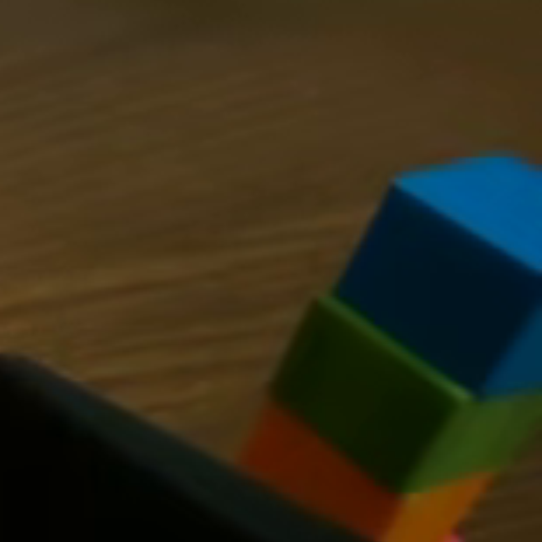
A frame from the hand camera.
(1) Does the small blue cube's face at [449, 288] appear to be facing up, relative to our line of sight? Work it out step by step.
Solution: Normal (right, down, forward): (-0.59, 0.18, -0.79)
Result: No
